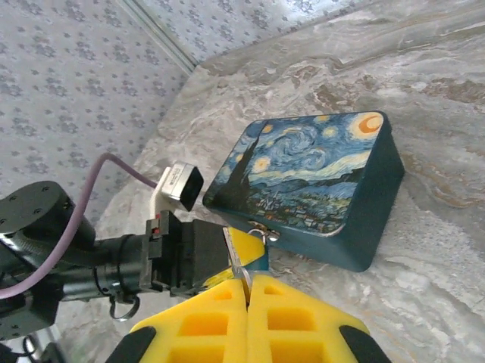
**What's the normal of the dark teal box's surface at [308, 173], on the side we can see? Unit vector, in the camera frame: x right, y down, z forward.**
x=-0.60, y=-0.51, z=-0.62

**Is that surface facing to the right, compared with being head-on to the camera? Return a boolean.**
False

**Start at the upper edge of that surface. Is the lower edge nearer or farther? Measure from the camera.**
Nearer.

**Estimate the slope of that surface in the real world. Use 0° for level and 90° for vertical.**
0 degrees.

